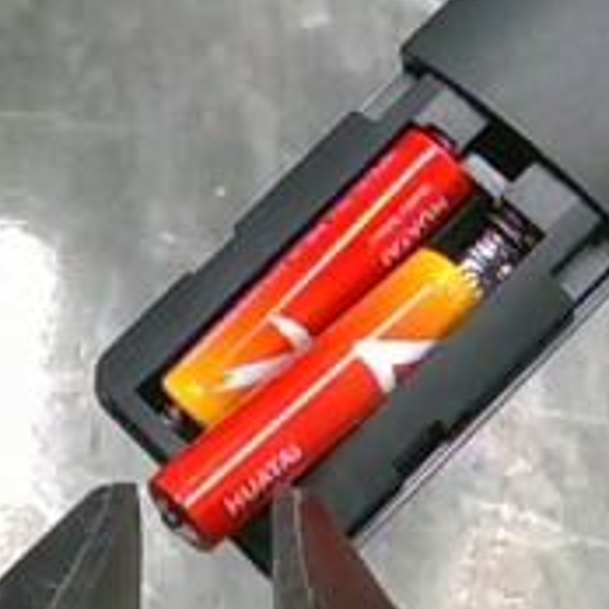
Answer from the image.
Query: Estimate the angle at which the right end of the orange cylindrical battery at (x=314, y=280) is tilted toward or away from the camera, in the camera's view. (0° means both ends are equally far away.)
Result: away from the camera by 8°
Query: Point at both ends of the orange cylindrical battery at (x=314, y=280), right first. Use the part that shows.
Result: (x=452, y=152) and (x=179, y=407)
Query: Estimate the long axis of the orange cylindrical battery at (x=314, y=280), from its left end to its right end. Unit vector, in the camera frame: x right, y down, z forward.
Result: [0.72, -0.68, 0.12]
